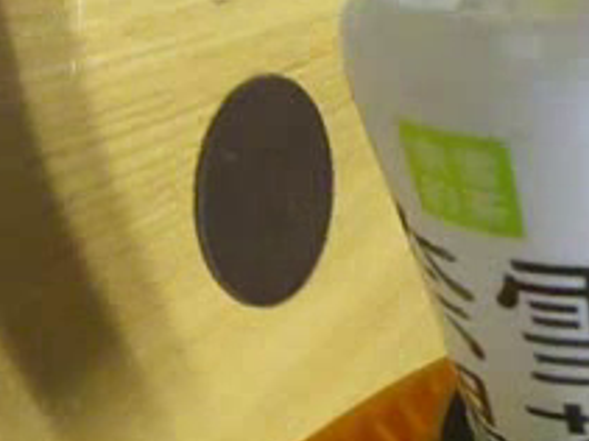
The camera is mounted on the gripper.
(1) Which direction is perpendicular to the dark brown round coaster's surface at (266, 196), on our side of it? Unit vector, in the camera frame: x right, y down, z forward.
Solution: (0.86, 0.04, -0.51)
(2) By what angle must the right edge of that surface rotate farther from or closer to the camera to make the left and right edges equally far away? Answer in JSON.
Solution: {"turn": "closer", "degrees": 57}
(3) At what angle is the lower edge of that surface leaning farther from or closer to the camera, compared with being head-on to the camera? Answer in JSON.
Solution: {"direction": "farther", "degrees": 4}
